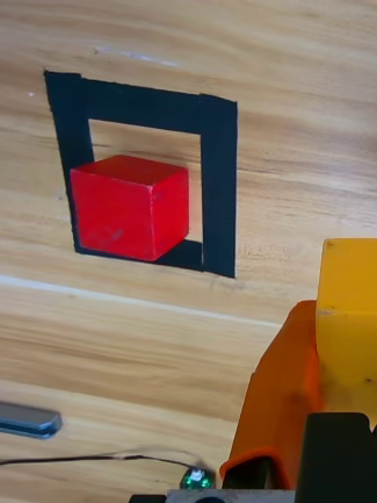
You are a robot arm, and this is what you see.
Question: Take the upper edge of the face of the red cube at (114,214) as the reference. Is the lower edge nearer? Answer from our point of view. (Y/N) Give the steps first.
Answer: Normal (right, down, forward): x=-0.45, y=0.37, z=-0.81
Result: N

